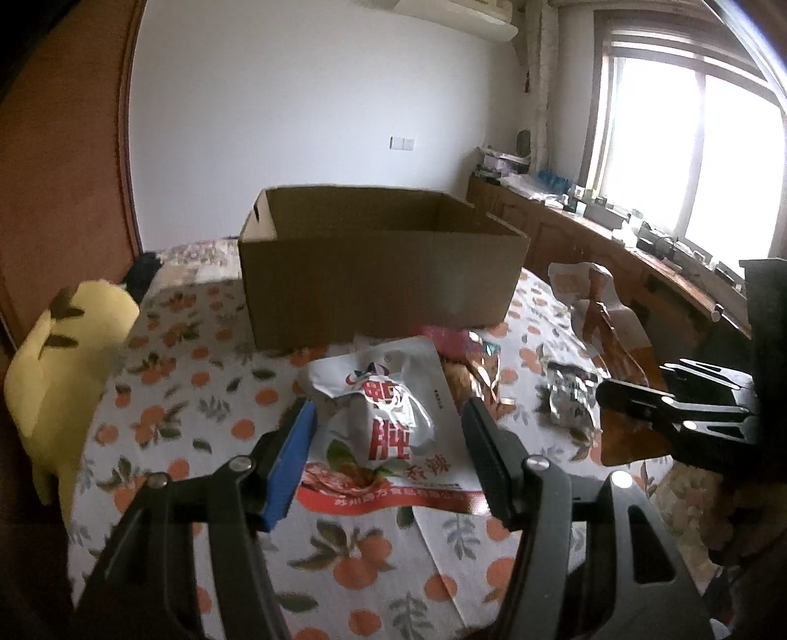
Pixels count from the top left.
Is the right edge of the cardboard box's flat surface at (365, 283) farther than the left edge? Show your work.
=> Normal (right, down, forward): x=0.31, y=0.60, z=-0.74
Result: yes
